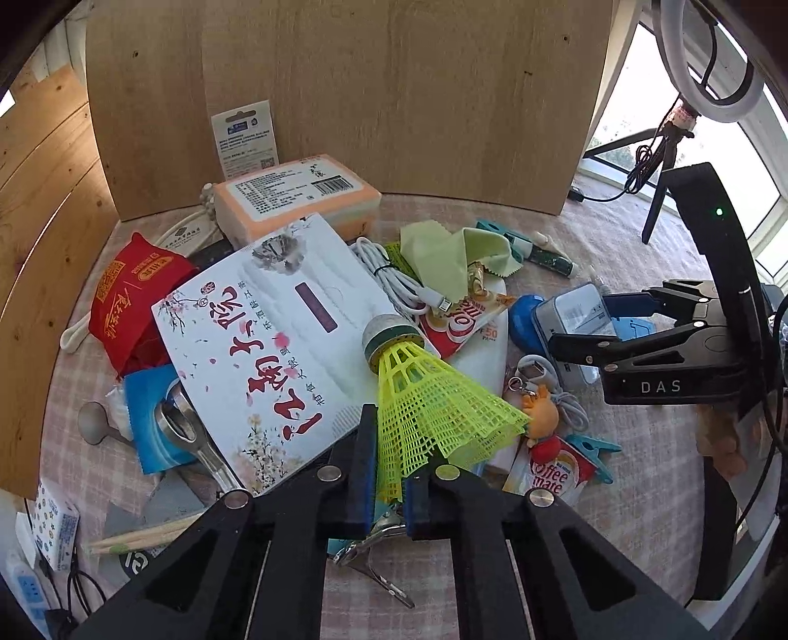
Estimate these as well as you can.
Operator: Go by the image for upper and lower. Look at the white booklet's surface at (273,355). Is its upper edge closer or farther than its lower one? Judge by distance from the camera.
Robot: Farther.
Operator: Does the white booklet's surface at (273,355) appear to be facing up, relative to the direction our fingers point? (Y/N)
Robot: Y
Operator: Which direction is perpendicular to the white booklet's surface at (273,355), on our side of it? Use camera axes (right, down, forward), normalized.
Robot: (0.21, -0.40, -0.89)
